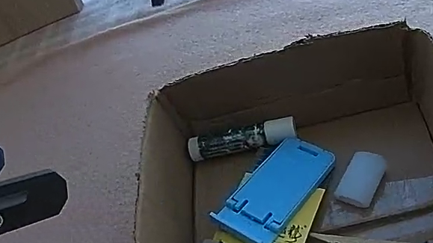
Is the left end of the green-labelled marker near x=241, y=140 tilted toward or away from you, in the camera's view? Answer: Away from me.
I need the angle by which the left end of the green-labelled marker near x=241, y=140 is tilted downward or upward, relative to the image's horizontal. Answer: Downward by 13°.
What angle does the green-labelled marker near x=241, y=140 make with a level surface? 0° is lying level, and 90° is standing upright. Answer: 1°.
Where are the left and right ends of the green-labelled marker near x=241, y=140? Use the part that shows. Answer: x=188, y=152 and x=295, y=127
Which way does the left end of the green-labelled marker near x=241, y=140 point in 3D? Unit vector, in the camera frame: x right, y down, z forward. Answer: (-0.94, 0.23, 0.25)
